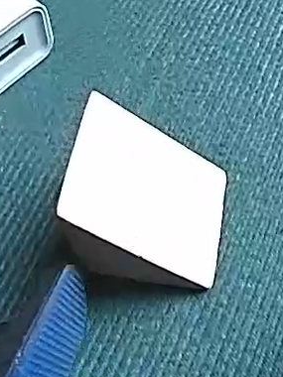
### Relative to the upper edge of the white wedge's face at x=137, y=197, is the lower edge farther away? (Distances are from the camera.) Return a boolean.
False

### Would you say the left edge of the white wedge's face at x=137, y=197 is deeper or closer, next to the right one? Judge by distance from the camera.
Closer

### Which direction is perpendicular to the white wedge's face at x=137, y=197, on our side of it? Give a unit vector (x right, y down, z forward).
(0.60, -0.27, -0.76)

